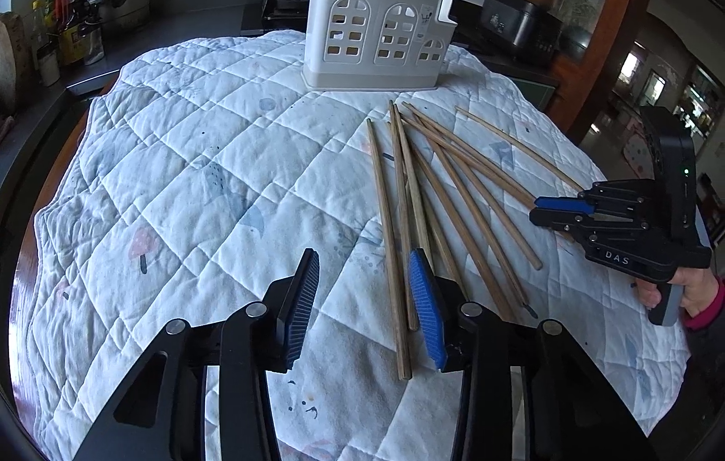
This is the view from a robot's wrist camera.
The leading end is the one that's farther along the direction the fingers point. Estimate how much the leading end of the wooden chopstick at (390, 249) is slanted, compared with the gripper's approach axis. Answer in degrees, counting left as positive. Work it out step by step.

Ends: upper (370, 118); lower (407, 379)
Axis, lower to upper (right, down, forward): [-0.06, -0.82, 0.56]
Fingers: [0.00, -0.41, 0.91]
Result: 4

